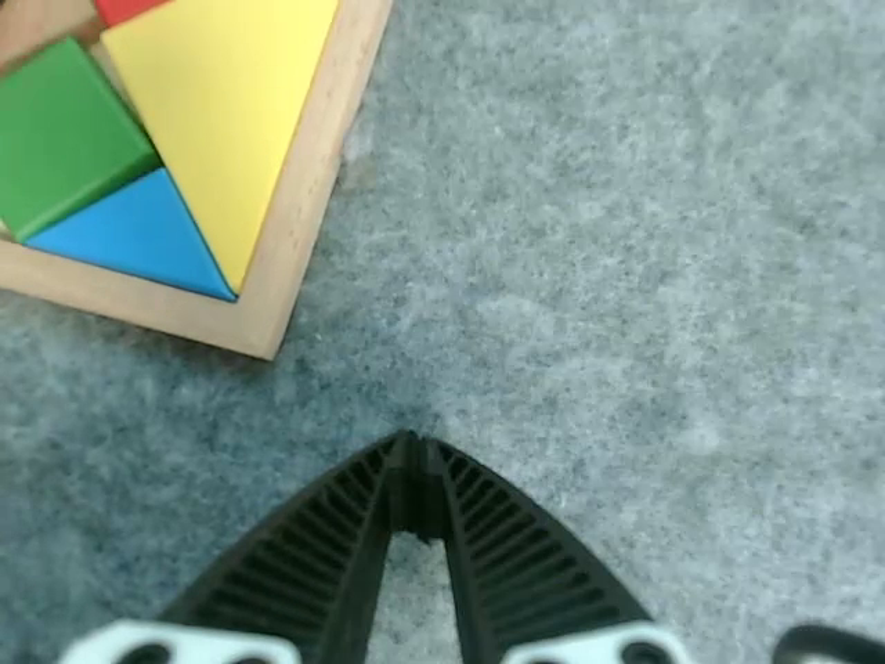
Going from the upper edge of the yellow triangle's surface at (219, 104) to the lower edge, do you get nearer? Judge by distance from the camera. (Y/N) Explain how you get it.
Normal (right, down, forward): (0.03, -0.15, -0.99)
Result: Y
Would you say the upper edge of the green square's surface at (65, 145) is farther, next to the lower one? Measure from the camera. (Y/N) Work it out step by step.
Normal (right, down, forward): (0.00, -0.15, -0.99)
Result: Y
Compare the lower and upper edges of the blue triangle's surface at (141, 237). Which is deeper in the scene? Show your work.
Normal (right, down, forward): (0.01, -0.17, -0.99)
Result: Upper.
